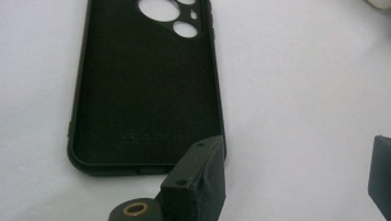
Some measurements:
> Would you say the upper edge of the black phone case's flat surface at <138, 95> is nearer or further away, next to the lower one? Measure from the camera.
Further away.
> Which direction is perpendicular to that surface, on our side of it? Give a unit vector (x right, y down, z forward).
(0.15, -0.56, -0.82)
